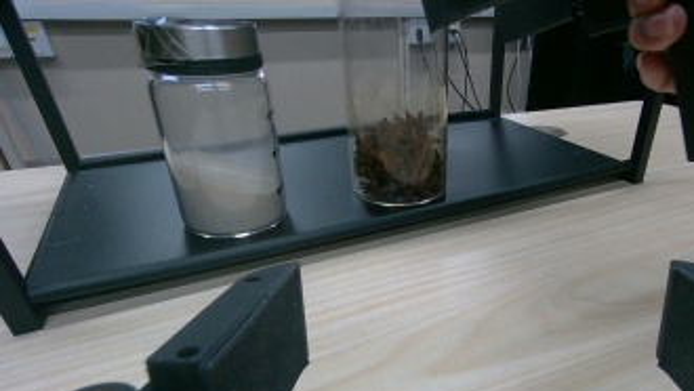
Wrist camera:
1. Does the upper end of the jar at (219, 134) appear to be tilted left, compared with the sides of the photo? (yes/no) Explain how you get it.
Ends: upper (196, 17); lower (239, 237)
Result: Yes.
